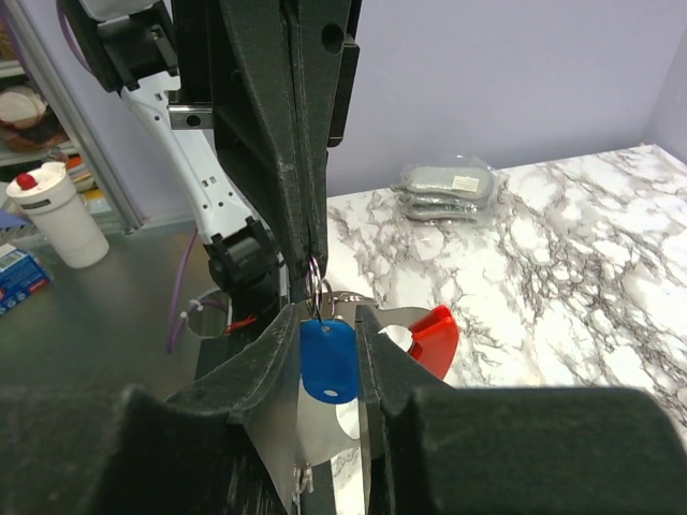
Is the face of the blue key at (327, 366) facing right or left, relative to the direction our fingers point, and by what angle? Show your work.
Normal (right, down, forward): (-0.12, 0.26, -0.96)
Fingers: (0.00, -0.76, 0.65)
Result: left by 8 deg
